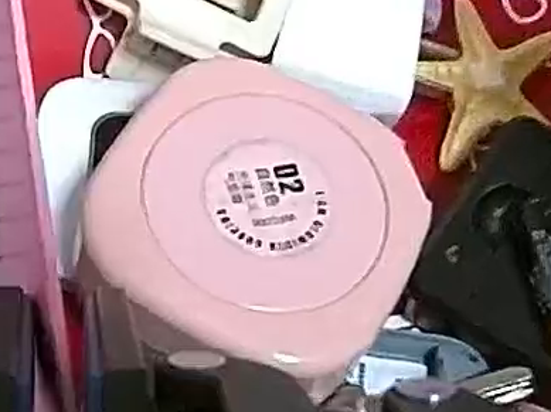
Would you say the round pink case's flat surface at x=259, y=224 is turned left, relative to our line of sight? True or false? false
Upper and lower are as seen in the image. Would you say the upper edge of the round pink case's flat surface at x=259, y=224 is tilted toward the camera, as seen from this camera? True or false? false
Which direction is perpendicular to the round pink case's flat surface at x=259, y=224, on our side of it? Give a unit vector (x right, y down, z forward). [0.22, -0.51, -0.83]
